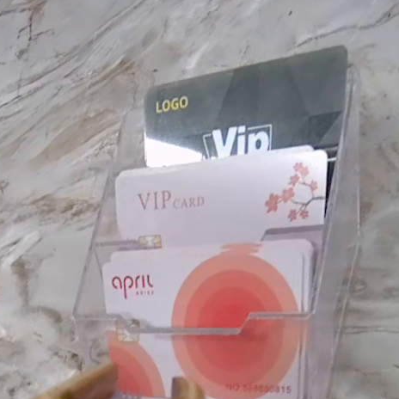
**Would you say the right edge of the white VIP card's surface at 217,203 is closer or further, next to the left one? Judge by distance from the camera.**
closer

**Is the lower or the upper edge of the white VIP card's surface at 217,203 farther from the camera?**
upper

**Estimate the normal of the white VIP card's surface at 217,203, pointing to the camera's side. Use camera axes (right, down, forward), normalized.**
x=-0.36, y=-0.21, z=-0.91

